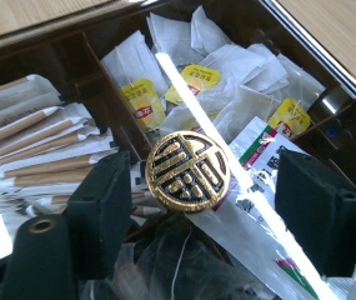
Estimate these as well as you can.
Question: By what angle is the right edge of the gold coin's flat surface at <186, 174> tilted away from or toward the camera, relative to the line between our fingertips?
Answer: Away from the camera by 1 degree.

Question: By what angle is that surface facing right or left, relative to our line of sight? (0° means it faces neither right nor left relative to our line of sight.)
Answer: Right by 3 degrees.

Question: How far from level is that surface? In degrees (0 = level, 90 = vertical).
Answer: 8 degrees.

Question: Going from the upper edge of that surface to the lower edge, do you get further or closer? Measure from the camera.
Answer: Closer.

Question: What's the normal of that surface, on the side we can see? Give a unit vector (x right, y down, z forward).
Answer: x=0.02, y=-0.39, z=-0.92

